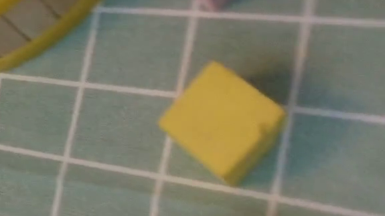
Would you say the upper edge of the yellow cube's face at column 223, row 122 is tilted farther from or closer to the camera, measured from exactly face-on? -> farther
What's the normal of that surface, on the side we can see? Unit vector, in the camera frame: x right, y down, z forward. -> [-0.11, -0.25, -0.96]
